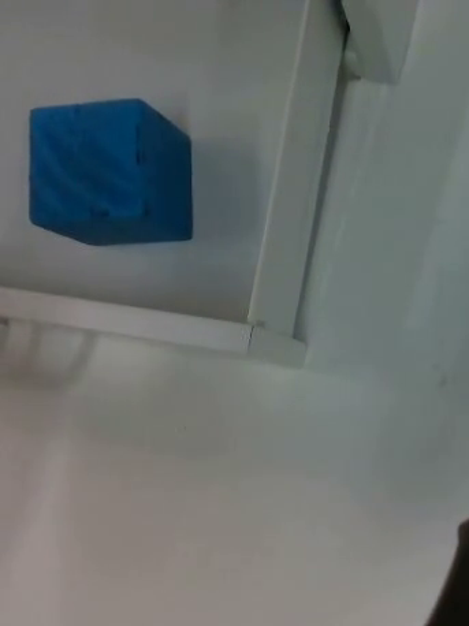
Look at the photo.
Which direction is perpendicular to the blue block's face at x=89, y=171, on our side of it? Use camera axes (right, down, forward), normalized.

x=-0.34, y=-0.12, z=-0.93

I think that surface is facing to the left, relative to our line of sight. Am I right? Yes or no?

Yes.

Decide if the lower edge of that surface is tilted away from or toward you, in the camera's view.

Toward.

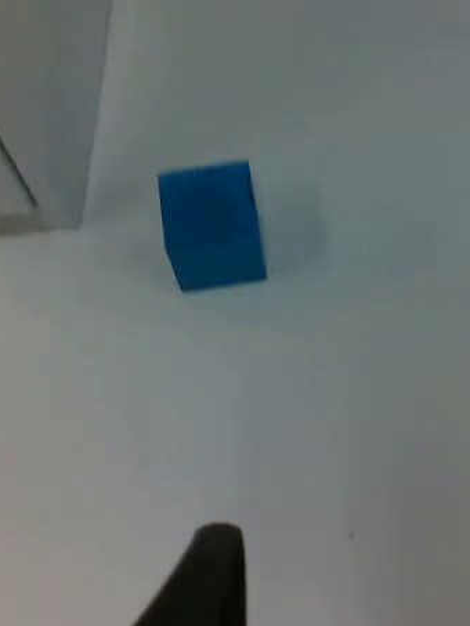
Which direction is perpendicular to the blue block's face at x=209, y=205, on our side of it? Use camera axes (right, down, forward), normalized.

x=-0.11, y=-0.42, z=-0.90

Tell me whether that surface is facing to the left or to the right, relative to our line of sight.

Left.

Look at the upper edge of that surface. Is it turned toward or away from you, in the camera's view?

Away.

